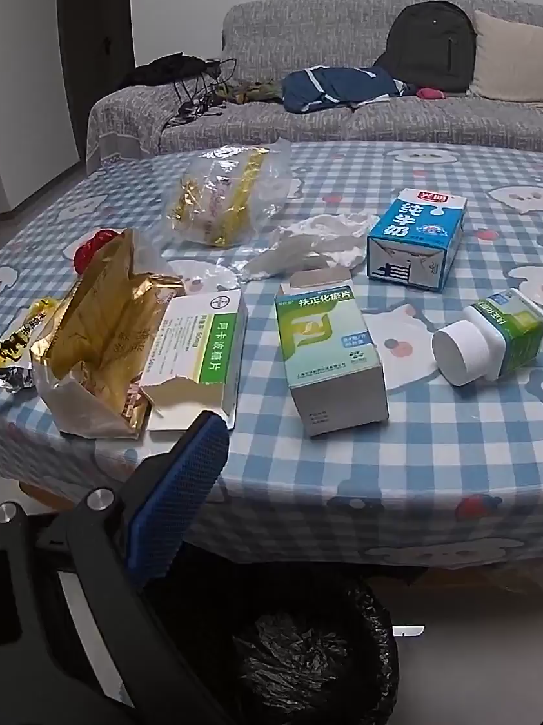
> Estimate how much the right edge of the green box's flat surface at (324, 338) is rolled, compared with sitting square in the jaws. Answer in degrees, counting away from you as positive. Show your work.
Normal (right, down, forward): (-0.23, -0.68, -0.69)
Line between the fingertips: (0.96, 0.02, -0.30)
Result: -2
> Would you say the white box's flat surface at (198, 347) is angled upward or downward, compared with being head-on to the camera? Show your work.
Normal (right, down, forward): (-0.18, -0.68, -0.71)
Result: Up
